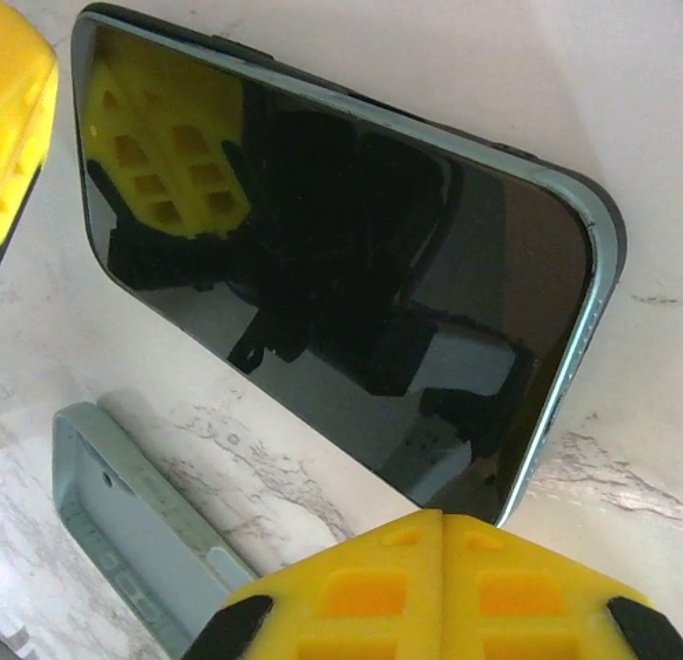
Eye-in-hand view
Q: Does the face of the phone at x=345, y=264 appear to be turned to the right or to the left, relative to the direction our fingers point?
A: Left
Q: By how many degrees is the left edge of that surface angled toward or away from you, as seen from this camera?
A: 44° away
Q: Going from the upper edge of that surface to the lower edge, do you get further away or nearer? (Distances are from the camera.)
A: Further away
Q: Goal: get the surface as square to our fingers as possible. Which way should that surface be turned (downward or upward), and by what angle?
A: Turn it 2° down
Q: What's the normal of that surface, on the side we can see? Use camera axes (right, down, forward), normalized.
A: [-0.68, 0.31, -0.66]
